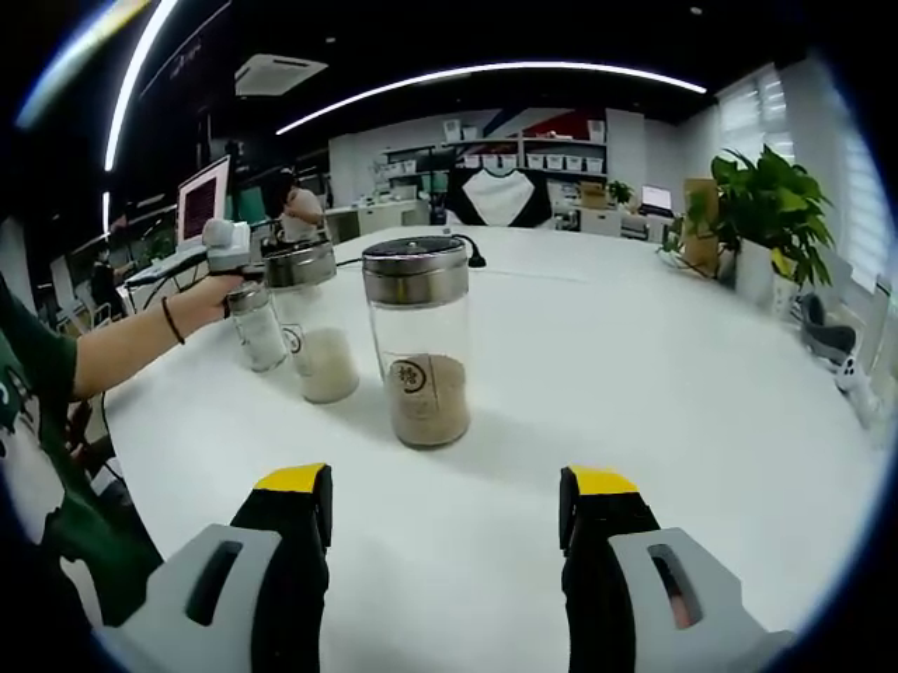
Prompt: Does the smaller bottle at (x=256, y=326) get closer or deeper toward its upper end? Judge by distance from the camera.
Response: Closer.

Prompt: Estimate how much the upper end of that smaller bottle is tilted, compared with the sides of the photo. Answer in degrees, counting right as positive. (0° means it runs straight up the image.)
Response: -18

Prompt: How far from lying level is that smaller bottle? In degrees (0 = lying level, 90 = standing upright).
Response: 89 deg.

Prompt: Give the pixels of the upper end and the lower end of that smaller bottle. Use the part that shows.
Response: (x=244, y=283) and (x=271, y=368)

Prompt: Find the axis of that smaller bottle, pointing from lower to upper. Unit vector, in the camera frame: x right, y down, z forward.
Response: (-0.06, -0.88, -0.46)

